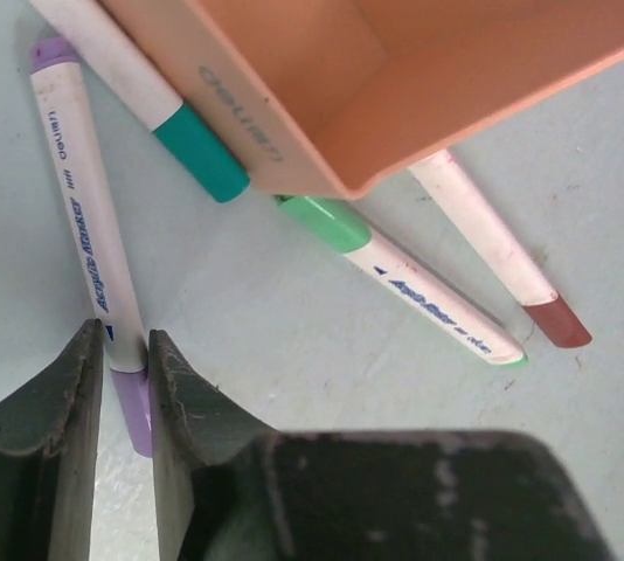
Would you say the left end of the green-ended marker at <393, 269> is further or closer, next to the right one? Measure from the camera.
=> Closer
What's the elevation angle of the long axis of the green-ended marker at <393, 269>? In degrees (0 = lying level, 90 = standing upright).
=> 1 degree
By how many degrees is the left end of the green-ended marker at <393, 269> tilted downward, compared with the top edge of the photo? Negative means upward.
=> -37
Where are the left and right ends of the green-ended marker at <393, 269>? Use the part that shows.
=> <285, 187> and <521, 366>
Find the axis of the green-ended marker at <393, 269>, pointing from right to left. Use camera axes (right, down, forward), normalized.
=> [-0.66, -0.49, -0.57]
